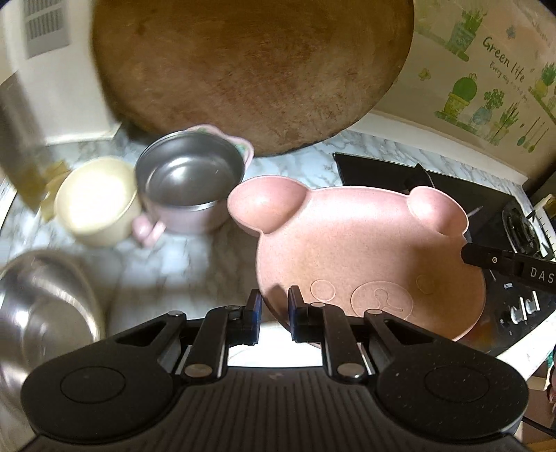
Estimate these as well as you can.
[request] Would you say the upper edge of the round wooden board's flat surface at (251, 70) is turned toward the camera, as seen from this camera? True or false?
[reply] true
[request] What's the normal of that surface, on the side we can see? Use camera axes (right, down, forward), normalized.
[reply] (0.15, 0.87, -0.48)
